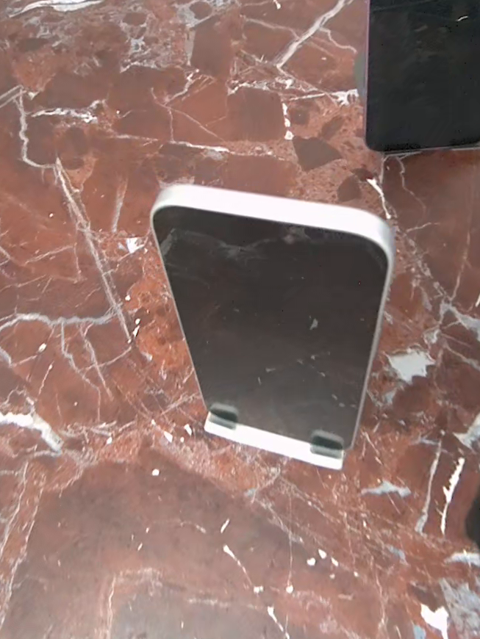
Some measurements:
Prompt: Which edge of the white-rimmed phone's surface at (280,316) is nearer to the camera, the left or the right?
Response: right

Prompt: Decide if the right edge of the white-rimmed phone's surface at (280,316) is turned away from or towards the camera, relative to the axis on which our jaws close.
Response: towards

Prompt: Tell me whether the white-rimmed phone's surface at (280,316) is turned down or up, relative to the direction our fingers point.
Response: down

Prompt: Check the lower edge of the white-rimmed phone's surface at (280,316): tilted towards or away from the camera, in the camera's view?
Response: away

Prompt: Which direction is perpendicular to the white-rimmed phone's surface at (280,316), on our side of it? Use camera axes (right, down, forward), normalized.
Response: (-0.27, 0.83, -0.49)

